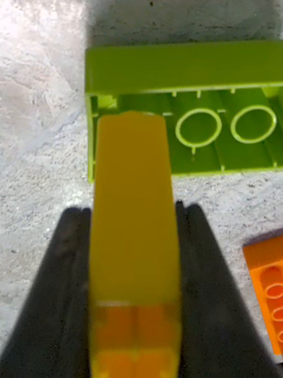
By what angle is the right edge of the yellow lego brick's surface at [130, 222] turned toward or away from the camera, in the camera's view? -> away by 5°
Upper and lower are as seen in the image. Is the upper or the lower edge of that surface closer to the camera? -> lower
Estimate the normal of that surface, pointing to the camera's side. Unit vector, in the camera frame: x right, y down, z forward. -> x=0.09, y=-0.60, z=-0.79
